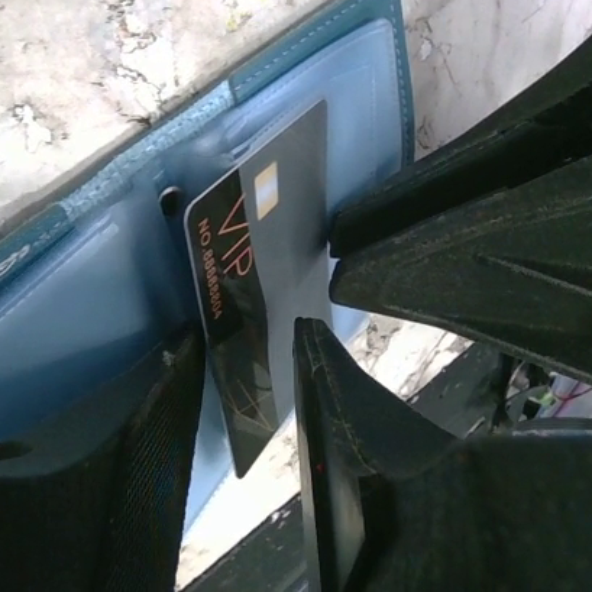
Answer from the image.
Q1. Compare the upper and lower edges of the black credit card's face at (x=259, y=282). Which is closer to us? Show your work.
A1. Normal (right, down, forward): (0.83, 0.29, -0.47)
Result: The upper edge.

